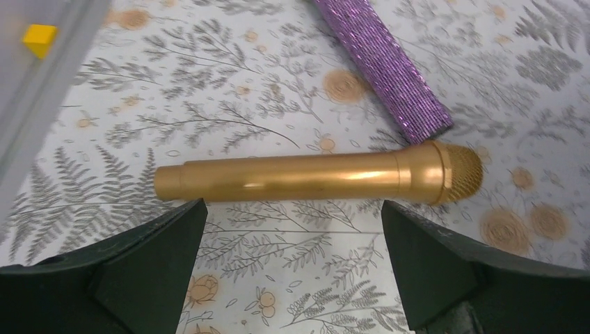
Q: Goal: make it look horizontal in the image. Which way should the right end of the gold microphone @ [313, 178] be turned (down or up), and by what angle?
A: Turn it 2° down.
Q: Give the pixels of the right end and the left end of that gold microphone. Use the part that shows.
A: [483, 172] and [154, 183]
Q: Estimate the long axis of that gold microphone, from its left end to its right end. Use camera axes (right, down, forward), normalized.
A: (1.00, -0.03, -0.01)
